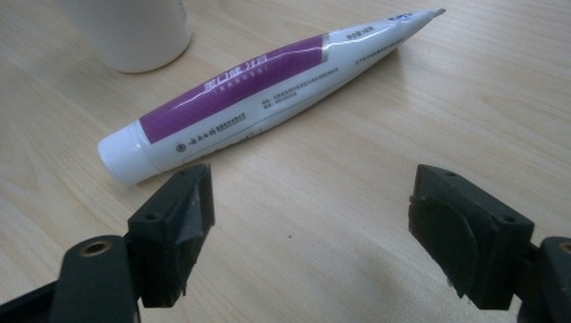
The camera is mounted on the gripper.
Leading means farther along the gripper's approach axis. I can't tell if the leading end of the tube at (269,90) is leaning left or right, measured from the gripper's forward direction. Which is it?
right

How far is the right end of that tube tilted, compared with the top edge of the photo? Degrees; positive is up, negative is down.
26

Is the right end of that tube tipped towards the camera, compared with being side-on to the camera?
no

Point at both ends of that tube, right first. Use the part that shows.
(443,7) and (107,168)

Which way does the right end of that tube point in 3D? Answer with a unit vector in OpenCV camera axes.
[0.87, -0.46, 0.16]

